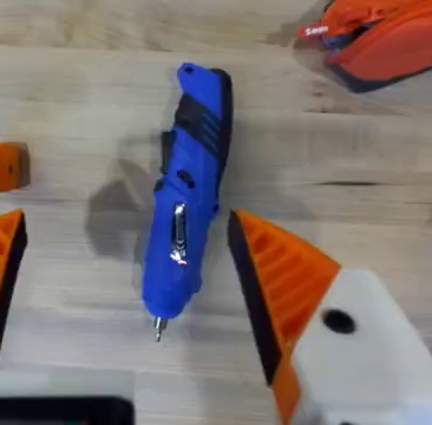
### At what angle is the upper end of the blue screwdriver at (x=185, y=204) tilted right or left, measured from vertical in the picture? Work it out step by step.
Ends: upper (x=212, y=66); lower (x=158, y=340)
Result: Right by 11°

